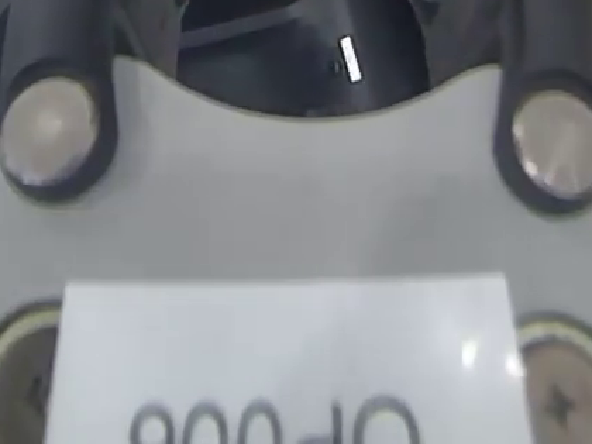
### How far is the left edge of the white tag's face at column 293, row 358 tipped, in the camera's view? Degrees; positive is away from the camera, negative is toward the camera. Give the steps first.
Normal (right, down, forward): (-0.04, -0.12, -0.99)
Result: 2

